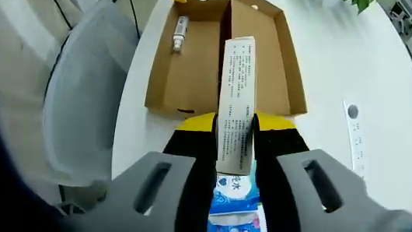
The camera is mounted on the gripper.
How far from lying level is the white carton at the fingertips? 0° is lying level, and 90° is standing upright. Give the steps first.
Ends: upper (242,36); lower (231,174)
Axis, lower to upper (right, down, forward): x=0.14, y=-0.98, z=0.12
Up: x=-0.09, y=-0.20, z=-0.97
Result: 4°.
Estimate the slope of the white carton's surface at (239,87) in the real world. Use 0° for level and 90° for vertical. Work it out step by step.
Normal (right, down, forward): x=-0.31, y=-0.13, z=-0.94
Up: x=-0.09, y=-0.20, z=-0.97
Result: 13°.
